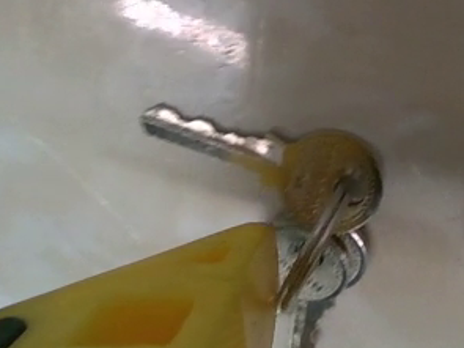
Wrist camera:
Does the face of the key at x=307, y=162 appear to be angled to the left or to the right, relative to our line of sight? left
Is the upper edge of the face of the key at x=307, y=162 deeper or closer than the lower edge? closer
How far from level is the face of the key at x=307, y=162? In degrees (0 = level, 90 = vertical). 4°
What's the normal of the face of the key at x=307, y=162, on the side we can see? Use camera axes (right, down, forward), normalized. [-0.37, 0.50, -0.78]
